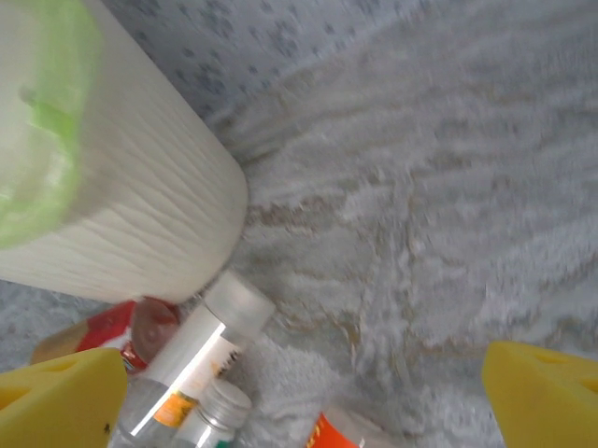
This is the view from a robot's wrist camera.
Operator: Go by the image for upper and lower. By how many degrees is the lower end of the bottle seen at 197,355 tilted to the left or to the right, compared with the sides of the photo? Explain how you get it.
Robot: Ends: lower 130,441; upper 252,285
Result: left by 38 deg
